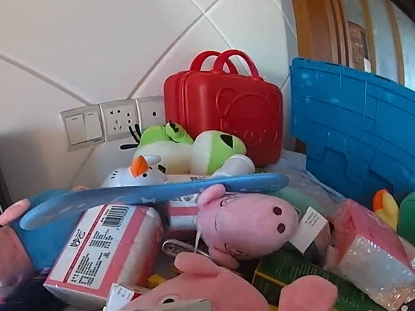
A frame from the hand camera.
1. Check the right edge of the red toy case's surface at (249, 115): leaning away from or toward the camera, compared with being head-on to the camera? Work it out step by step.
Normal (right, down, forward): x=0.65, y=0.18, z=-0.74
Result: away
